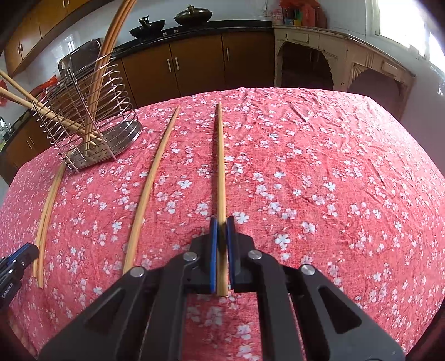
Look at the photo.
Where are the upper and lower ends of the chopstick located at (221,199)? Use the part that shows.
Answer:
(220,101) and (223,296)
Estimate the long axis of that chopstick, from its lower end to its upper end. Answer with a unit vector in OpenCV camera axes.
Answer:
x=-0.02, y=-0.75, z=0.66
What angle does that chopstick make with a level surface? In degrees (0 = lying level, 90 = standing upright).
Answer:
1 degree.
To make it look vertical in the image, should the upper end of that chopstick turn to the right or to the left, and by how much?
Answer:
Turn it 1 degree right.
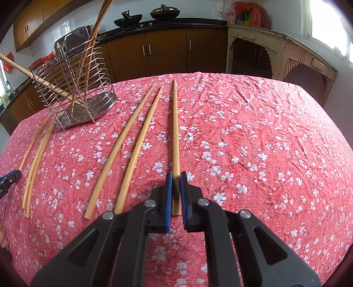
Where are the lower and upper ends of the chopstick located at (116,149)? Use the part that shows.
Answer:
(87,218) and (155,83)
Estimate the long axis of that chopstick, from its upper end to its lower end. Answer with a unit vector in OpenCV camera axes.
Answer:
x=-0.15, y=0.75, z=-0.64
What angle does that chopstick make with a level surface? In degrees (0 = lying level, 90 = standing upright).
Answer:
1 degree.
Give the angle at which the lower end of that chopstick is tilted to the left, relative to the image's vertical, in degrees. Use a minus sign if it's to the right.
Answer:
27
